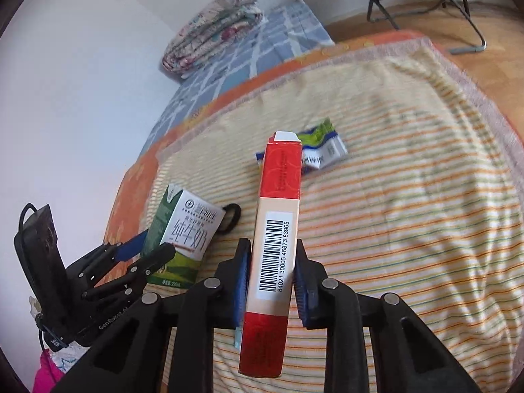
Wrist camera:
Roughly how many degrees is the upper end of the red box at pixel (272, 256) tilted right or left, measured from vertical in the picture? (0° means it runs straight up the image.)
7 deg right.
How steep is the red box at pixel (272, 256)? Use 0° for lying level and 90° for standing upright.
6 deg.
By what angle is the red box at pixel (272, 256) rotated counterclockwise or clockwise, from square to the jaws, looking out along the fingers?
8 deg clockwise.
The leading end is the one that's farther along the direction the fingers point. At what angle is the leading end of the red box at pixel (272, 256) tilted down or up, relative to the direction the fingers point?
55 deg up.
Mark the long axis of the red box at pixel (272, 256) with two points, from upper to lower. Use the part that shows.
(285, 132) and (256, 378)
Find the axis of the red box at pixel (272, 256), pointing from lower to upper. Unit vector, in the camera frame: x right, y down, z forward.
x=0.13, y=-0.94, z=0.31
